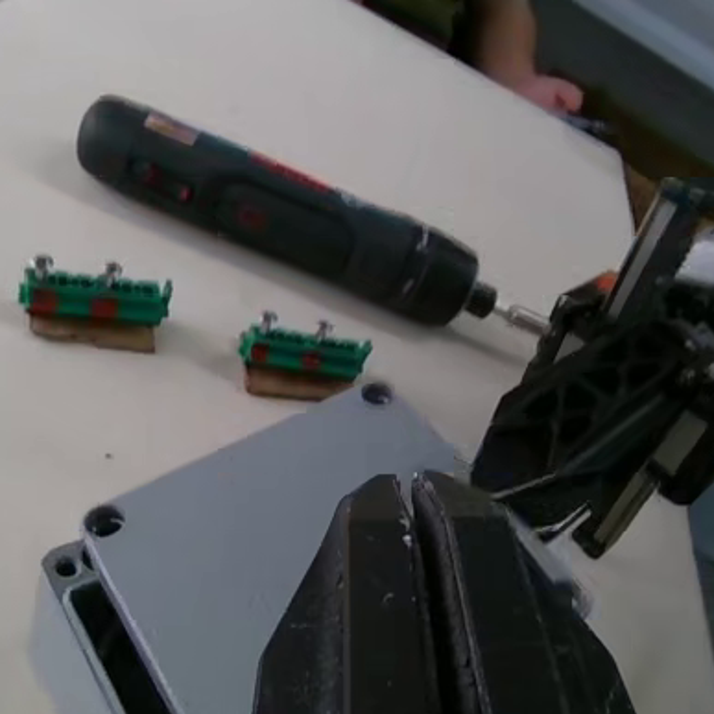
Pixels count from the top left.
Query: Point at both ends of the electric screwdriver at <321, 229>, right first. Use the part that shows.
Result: <543, 327> and <81, 126>
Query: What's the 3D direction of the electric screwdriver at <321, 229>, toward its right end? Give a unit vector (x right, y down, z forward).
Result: (0.91, 0.36, 0.21)
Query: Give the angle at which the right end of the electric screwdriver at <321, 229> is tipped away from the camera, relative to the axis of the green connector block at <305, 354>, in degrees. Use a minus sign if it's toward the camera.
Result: -14
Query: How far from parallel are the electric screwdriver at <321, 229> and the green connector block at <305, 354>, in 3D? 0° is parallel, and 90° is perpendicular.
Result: 18°
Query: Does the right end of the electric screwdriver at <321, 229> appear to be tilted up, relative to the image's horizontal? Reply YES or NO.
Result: NO
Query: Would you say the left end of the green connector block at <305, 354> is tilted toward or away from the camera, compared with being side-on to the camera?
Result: toward
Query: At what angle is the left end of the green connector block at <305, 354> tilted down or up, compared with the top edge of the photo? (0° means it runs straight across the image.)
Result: 8° up
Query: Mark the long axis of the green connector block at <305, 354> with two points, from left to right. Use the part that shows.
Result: <239, 345> and <369, 363>
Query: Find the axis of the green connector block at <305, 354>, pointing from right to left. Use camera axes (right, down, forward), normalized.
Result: (-0.90, -0.13, -0.41)
